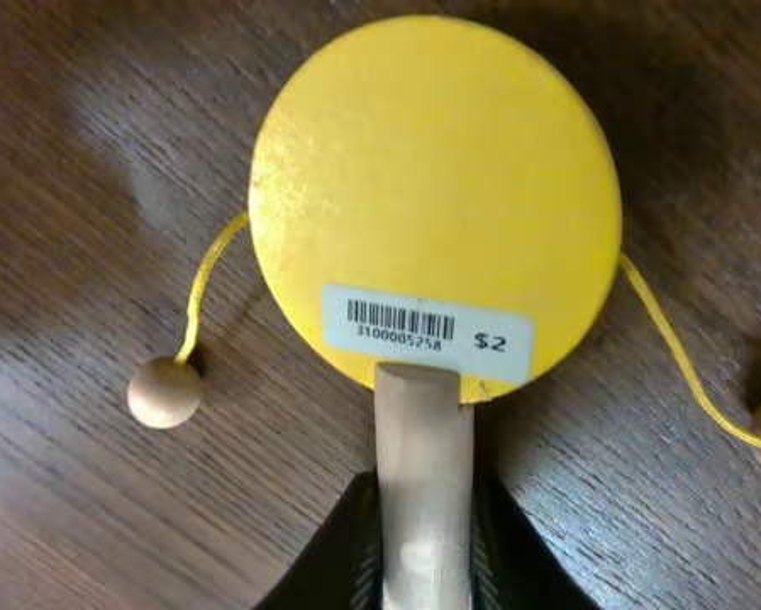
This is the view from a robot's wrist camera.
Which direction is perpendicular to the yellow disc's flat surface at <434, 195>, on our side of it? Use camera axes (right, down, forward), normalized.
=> (-0.31, 0.31, -0.90)
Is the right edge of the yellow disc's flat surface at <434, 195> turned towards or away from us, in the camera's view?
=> Towards
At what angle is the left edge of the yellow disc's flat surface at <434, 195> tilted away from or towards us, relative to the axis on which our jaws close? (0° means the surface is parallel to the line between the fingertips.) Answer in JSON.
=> {"direction": "away", "degrees": 13}
